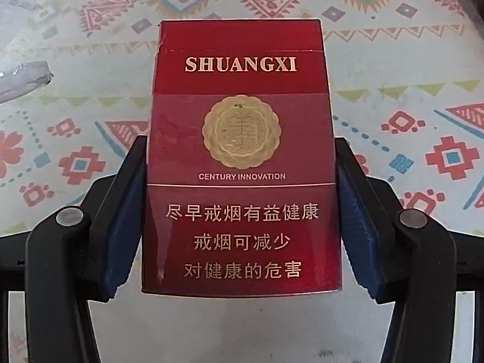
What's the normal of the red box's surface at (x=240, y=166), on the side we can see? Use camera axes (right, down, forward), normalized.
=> (0.00, -0.13, -0.99)
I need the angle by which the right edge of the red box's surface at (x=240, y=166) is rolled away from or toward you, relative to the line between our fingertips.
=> 1° toward me
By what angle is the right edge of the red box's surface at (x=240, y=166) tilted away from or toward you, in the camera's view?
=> 0°
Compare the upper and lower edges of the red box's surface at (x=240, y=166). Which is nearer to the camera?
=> the lower edge
